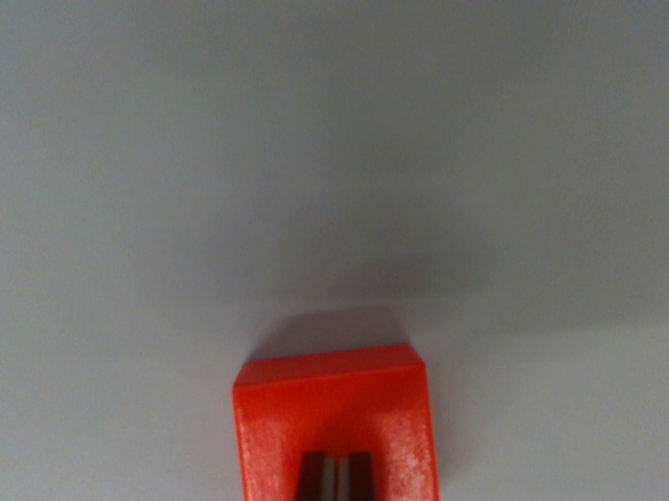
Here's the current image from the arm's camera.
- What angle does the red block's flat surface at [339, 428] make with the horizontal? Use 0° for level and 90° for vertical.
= 1 degree
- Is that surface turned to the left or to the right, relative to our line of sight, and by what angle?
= 4 degrees to the right
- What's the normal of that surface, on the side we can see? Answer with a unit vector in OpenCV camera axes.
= (0.05, 0.06, -1.00)
